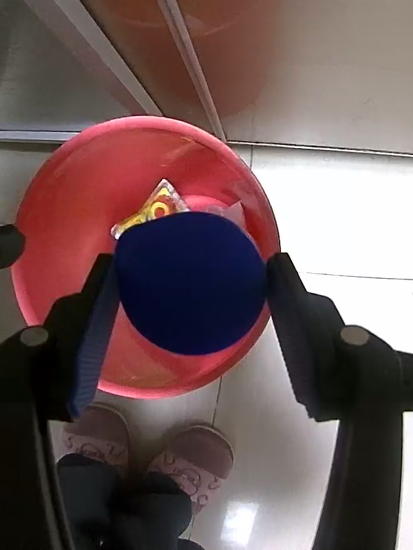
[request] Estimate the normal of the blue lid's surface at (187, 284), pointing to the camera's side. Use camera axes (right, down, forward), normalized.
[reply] x=0.00, y=0.13, z=-0.99
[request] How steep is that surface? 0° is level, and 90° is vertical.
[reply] 7 deg.
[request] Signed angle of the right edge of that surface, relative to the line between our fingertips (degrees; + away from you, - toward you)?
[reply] -2
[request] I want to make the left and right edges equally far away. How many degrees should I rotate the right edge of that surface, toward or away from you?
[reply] Turn it 3 deg away from me.
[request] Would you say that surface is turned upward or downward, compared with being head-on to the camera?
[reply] Down.
